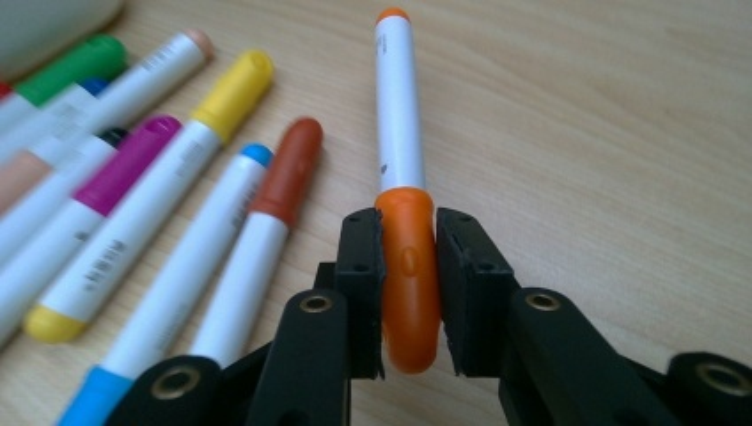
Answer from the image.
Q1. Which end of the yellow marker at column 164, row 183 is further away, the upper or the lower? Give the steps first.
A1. Ends: upper column 266, row 55; lower column 40, row 340
Axis, lower to upper (right, down, forward): (0.41, -0.82, 0.40)
Result: the upper end

